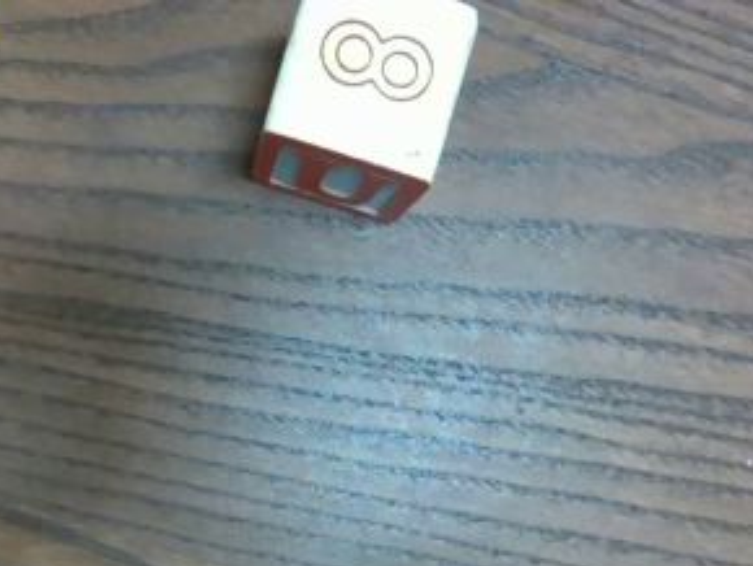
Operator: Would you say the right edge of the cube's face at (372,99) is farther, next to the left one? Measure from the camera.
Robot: yes
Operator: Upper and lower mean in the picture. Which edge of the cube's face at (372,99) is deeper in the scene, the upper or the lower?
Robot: upper
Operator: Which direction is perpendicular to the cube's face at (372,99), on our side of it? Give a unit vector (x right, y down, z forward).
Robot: x=0.20, y=-0.12, z=-0.97
